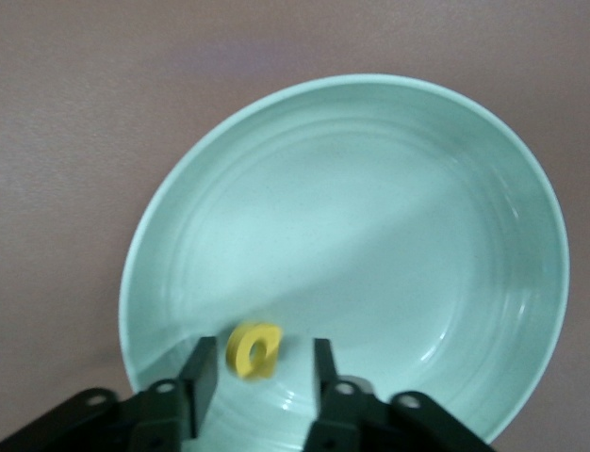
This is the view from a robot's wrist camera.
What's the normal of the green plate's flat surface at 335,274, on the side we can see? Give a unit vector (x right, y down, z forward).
[0.16, 0.20, -0.97]

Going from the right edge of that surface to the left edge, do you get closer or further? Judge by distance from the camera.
Closer.

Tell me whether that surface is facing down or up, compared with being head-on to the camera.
Down.

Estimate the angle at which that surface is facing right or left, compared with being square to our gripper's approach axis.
8 deg right.

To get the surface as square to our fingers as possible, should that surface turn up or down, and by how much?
Turn it 5 deg up.

